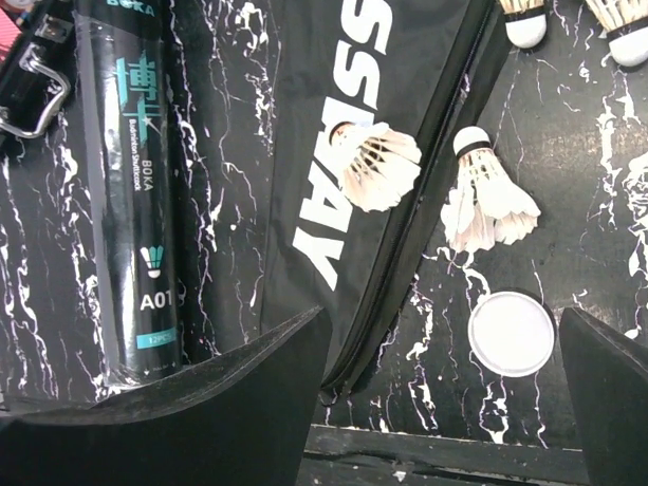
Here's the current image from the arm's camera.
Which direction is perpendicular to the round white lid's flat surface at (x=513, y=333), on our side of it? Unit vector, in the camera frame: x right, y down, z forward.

[-0.60, 0.09, -0.80]

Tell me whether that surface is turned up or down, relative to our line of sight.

down

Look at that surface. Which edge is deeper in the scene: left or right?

the left edge

